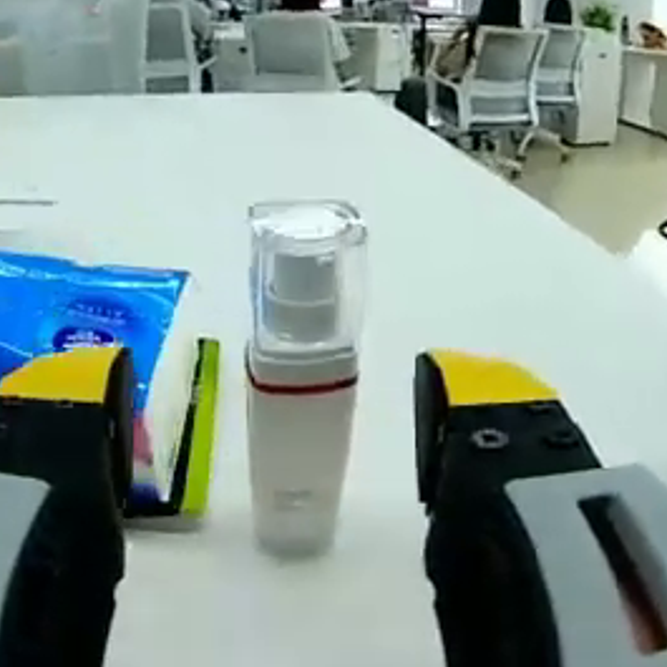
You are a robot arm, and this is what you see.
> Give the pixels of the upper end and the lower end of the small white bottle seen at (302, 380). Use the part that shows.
(310, 202) and (289, 555)
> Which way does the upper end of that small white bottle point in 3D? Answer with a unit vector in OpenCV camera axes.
(0.05, -0.85, -0.52)
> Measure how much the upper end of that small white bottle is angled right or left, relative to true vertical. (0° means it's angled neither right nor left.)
0 deg
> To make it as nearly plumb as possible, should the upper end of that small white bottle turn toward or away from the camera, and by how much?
turn it toward the camera by 4 deg
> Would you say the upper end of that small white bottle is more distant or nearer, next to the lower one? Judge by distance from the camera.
nearer
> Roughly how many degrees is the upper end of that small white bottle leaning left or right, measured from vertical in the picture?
right by 3 deg
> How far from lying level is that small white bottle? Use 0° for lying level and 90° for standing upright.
86 deg
